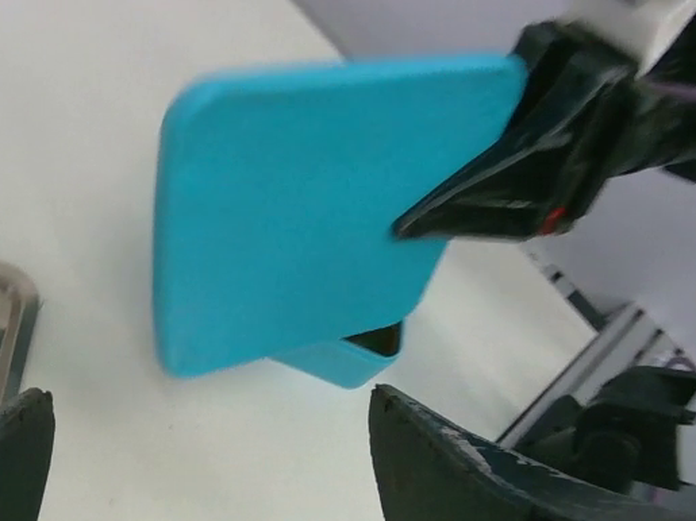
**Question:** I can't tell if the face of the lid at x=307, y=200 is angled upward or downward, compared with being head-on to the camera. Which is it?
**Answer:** down

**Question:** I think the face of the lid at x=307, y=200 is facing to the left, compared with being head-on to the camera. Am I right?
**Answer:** no

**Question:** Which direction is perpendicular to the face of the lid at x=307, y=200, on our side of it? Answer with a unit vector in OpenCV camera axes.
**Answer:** [0.51, 0.61, -0.61]

